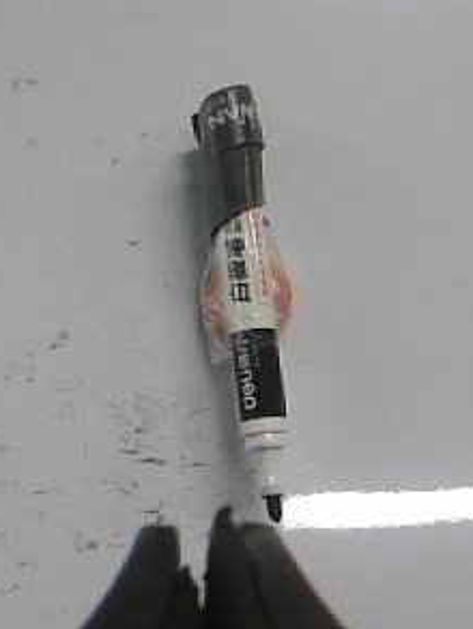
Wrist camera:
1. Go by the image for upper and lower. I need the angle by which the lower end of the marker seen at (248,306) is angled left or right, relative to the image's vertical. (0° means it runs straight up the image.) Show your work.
Ends: lower (270,521); upper (226,87)
Result: Right by 6 deg
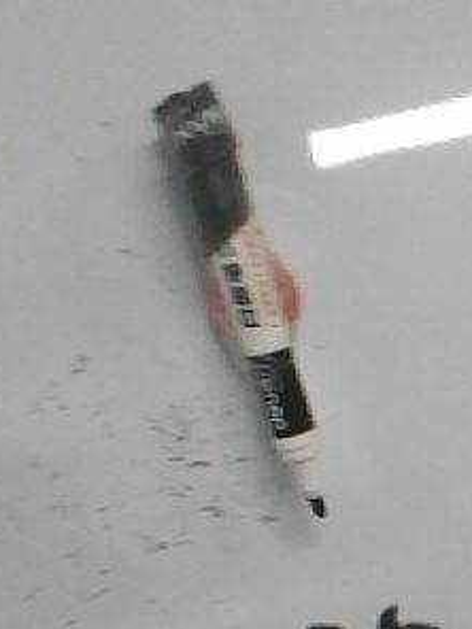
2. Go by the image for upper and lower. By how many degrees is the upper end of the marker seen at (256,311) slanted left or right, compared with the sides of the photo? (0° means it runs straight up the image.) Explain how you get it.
Ends: upper (186,87); lower (320,517)
Result: Left by 17 deg
